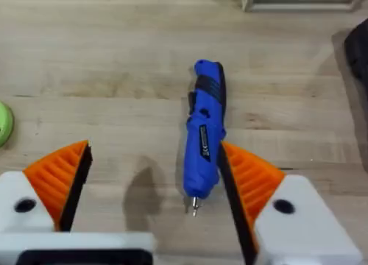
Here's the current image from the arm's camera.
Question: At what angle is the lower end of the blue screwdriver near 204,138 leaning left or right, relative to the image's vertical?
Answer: Left by 7°.

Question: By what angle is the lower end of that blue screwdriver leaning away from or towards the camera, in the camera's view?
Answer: Towards by 19°.

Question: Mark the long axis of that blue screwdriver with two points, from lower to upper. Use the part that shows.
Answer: 195,216 and 213,60

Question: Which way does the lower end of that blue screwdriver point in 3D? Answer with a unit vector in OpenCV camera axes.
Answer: (-0.13, 0.94, -0.31)

